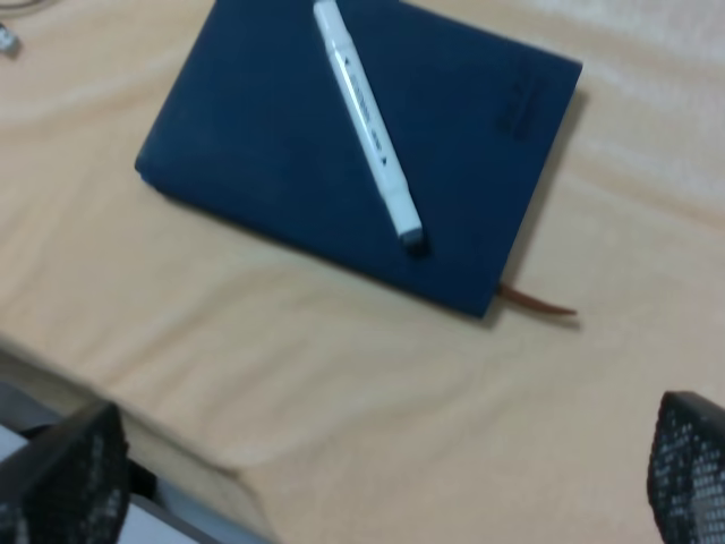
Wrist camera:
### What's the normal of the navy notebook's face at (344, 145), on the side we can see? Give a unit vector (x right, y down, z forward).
x=-0.05, y=-0.17, z=-0.98

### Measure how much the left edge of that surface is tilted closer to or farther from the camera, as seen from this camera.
5 degrees farther from the camera

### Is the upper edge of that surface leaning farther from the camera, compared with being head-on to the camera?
yes

